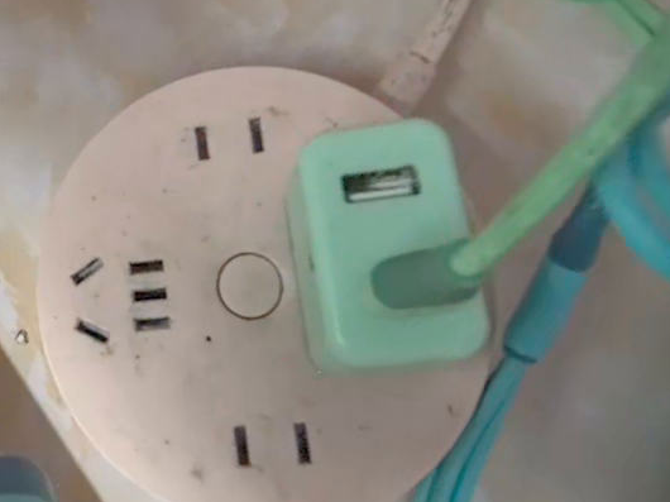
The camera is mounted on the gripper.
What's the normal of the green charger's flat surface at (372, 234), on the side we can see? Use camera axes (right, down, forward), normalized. (0.13, -0.18, -0.98)
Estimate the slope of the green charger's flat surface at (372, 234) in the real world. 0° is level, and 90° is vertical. 0 degrees
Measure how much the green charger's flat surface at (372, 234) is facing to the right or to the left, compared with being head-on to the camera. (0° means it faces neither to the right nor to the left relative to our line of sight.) Right by 9 degrees
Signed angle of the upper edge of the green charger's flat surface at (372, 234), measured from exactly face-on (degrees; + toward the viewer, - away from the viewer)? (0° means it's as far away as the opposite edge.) -11
